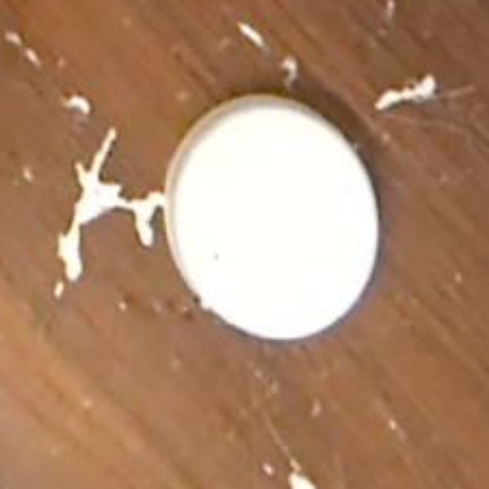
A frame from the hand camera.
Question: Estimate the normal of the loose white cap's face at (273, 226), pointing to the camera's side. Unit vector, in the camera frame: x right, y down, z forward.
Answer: x=0.22, y=0.13, z=-0.97

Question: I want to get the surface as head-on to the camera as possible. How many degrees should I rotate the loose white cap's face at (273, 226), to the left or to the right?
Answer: turn it to the left by 14 degrees

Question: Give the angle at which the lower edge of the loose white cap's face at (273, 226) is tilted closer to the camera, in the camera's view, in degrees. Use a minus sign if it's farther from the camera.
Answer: -7

